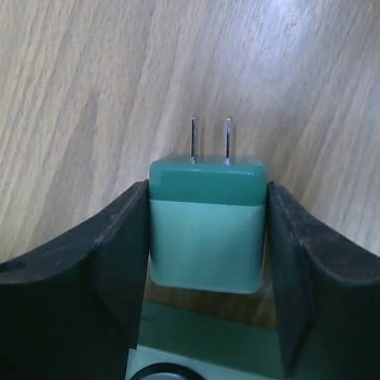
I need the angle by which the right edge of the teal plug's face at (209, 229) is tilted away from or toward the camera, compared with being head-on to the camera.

7° toward.

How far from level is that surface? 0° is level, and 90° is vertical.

4°.

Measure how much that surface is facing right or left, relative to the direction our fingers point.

6° left.

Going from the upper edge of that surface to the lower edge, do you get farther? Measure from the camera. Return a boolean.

True

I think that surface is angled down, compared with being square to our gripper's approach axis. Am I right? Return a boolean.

False

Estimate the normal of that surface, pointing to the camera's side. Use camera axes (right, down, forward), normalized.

x=-0.16, y=0.22, z=-0.96

